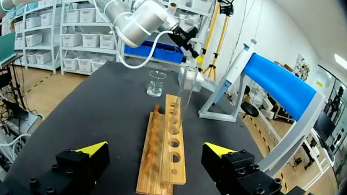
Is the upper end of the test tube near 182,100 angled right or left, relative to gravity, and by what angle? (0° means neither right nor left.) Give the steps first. Ends: upper 192,67; lower 170,133
Axis, lower to upper (right, down, forward): [0.24, -0.84, -0.50]
Up: [0.25, -0.84, -0.49]
Result: 1° left
